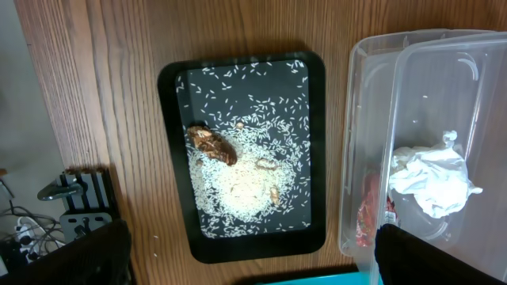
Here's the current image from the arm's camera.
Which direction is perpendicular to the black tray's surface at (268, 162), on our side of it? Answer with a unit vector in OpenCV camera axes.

(0.05, 0.31, -0.95)

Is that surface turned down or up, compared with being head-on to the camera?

down

